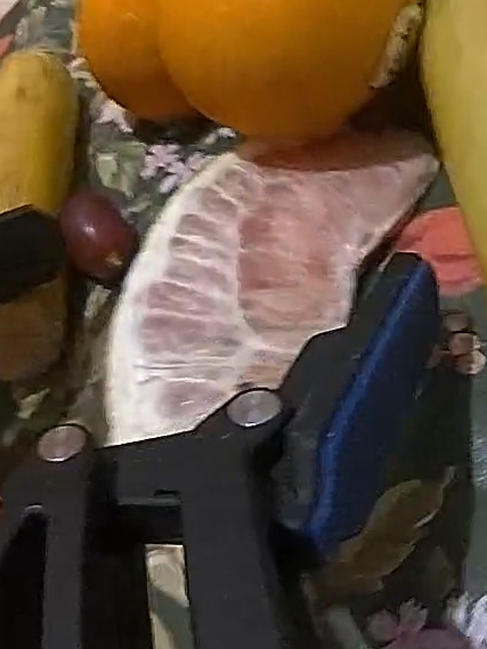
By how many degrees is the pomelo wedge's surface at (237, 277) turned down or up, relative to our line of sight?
Up by 32 degrees.
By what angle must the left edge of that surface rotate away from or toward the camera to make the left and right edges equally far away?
Turn it toward the camera by 7 degrees.
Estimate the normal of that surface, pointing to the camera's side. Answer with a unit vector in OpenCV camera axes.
[-0.11, -0.47, -0.88]
